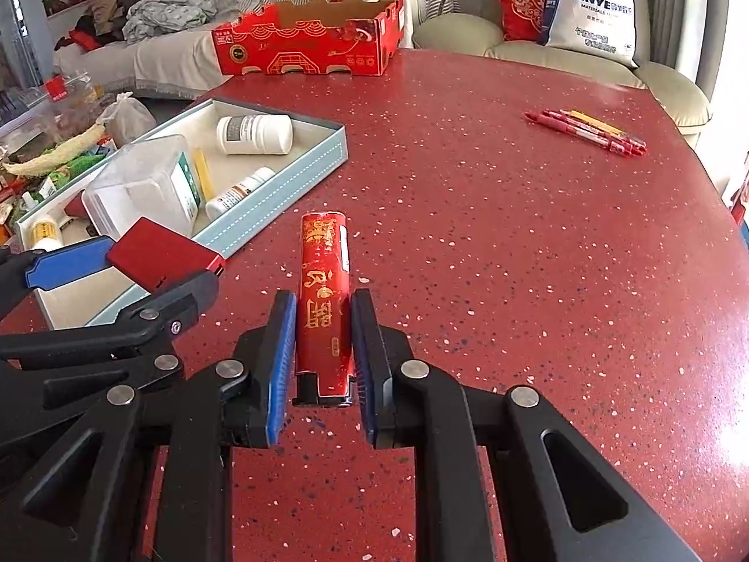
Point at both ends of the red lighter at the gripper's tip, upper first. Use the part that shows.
[326, 212] and [322, 406]
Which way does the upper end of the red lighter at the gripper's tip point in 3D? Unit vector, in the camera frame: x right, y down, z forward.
x=-0.06, y=-0.86, z=0.50
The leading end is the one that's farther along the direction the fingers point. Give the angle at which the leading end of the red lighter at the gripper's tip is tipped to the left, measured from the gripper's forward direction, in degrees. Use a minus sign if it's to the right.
-1
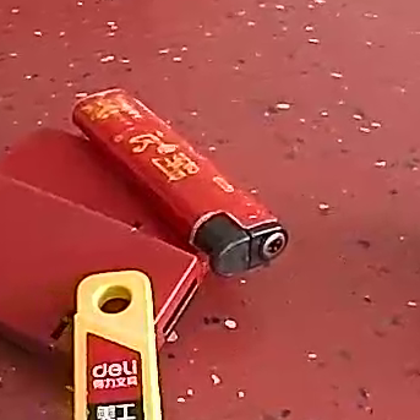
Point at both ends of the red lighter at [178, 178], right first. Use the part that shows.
[267, 266] and [86, 92]
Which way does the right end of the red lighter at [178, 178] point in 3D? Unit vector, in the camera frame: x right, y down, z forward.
x=0.53, y=0.53, z=-0.67
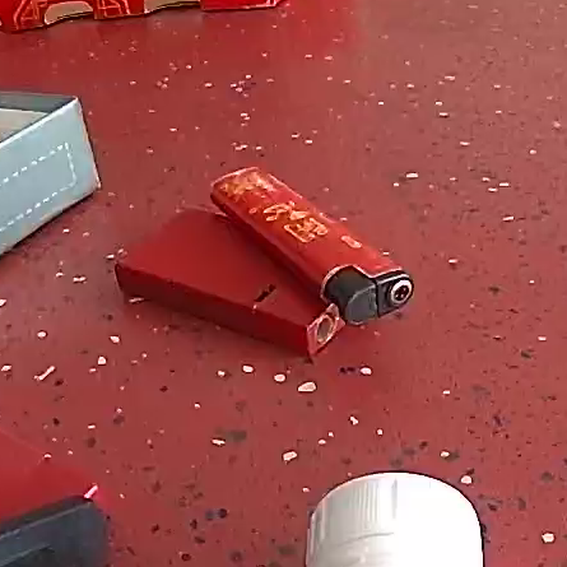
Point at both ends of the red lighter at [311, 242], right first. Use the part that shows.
[398, 314] and [222, 173]
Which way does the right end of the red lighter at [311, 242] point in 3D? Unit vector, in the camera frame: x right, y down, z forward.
x=0.49, y=0.45, z=-0.75
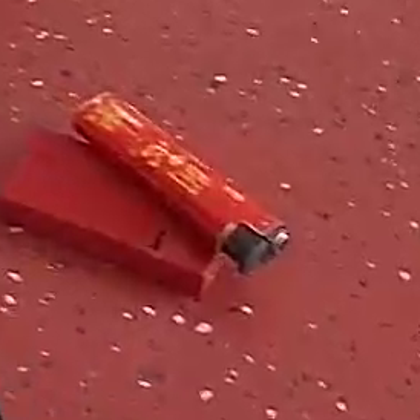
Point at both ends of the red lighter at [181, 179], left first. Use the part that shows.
[84, 101] and [275, 259]
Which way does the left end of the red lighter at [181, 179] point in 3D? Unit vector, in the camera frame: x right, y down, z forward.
x=-0.71, y=-0.57, z=0.42
